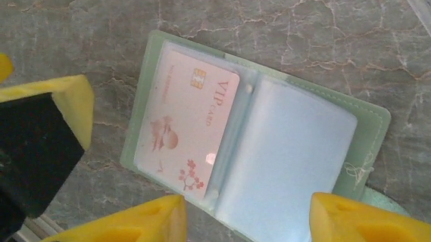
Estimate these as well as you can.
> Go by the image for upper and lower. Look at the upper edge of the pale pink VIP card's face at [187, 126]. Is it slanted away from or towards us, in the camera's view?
Towards.
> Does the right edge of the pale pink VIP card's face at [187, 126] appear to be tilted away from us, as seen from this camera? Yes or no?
No.
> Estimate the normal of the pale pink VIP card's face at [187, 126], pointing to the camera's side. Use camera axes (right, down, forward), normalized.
[-0.49, 0.14, -0.86]
